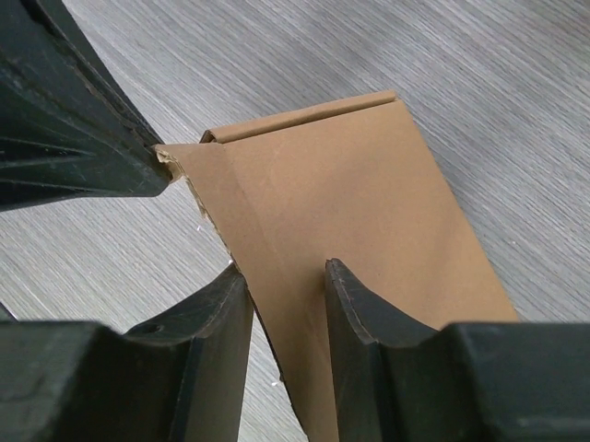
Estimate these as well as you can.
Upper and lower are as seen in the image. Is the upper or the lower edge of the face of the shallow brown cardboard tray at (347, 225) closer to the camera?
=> lower
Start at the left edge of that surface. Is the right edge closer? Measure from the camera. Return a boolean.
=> false
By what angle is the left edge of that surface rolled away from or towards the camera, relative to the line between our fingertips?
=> towards by 30 degrees
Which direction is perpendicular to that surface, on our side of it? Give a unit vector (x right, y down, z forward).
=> (0.50, -0.31, -0.81)
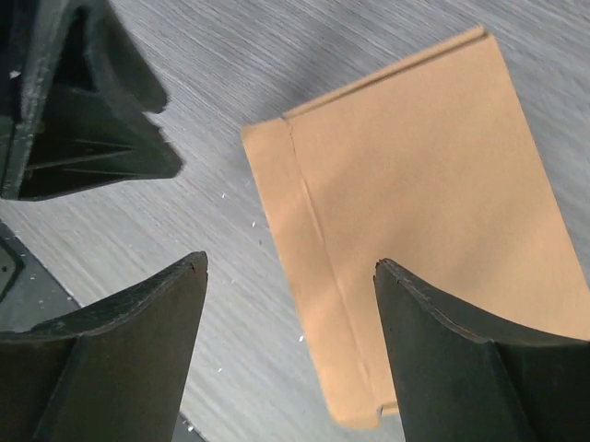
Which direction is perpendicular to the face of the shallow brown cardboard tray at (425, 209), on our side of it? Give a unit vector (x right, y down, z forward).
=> (-0.29, 0.04, -0.96)
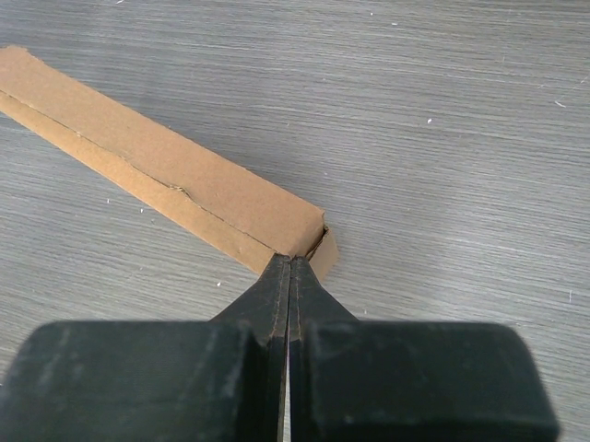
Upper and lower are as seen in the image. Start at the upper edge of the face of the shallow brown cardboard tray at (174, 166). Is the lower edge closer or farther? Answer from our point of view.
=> closer
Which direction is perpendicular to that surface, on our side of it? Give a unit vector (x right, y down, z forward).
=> (0.08, -0.54, -0.84)
